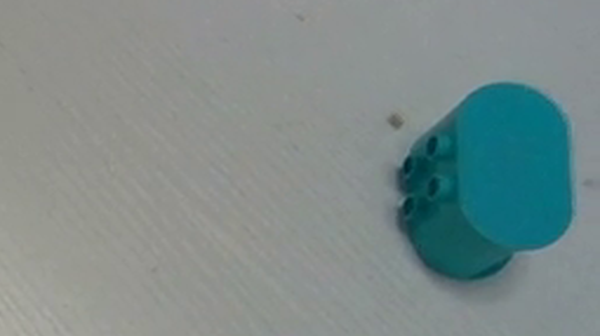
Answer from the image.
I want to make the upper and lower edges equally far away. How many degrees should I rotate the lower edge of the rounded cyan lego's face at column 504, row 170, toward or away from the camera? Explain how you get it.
Normal (right, down, forward): x=0.35, y=-0.42, z=-0.84
Result: turn it away from the camera by 27 degrees
